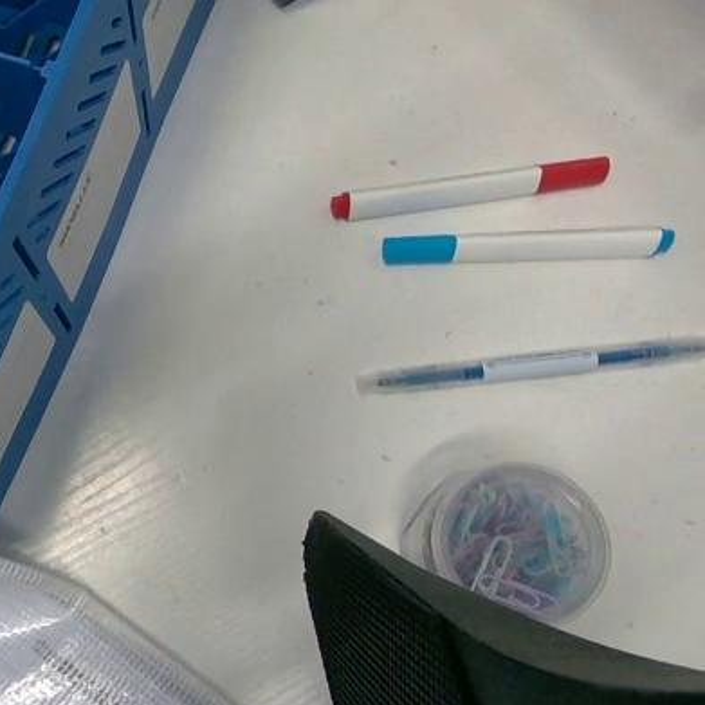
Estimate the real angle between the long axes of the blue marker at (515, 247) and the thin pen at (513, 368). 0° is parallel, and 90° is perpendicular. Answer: 6°
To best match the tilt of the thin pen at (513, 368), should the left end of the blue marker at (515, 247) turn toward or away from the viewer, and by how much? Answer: turn it away from the viewer by 1°
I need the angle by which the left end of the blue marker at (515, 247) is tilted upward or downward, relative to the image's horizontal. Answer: down by 2°
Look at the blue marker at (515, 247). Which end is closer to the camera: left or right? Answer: left
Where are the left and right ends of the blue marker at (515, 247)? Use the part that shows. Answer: (381, 251) and (674, 242)
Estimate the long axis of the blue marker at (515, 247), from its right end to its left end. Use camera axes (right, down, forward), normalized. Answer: [-0.98, 0.00, -0.21]
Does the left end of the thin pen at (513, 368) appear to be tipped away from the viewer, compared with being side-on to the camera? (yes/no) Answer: no
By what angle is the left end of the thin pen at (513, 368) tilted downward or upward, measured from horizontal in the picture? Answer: down by 6°
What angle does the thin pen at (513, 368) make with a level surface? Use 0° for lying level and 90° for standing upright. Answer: 3°
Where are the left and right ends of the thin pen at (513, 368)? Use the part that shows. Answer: (357, 386) and (704, 347)
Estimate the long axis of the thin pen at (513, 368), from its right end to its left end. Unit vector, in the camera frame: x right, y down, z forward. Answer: [-0.98, 0.10, -0.19]
